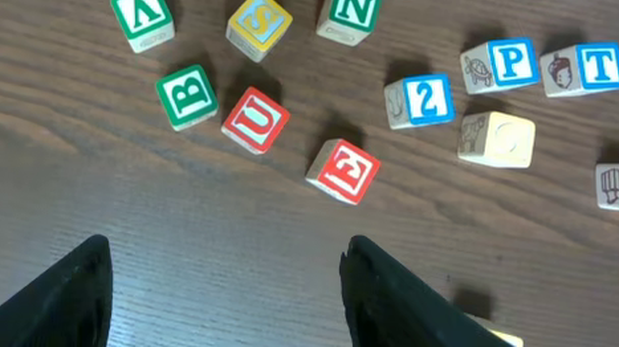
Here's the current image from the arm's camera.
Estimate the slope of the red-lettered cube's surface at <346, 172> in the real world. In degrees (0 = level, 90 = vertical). 1°
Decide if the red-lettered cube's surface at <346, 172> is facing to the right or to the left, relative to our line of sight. to the right
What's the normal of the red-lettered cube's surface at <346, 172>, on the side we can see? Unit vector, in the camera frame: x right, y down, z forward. (0.24, 0.02, -0.97)
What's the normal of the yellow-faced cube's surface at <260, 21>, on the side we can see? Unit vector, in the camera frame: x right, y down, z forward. (0.21, 0.05, -0.98)
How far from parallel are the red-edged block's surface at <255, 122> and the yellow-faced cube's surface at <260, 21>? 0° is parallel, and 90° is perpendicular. 1°
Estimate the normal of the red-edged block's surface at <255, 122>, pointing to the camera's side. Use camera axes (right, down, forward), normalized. (0.22, 0.03, -0.97)
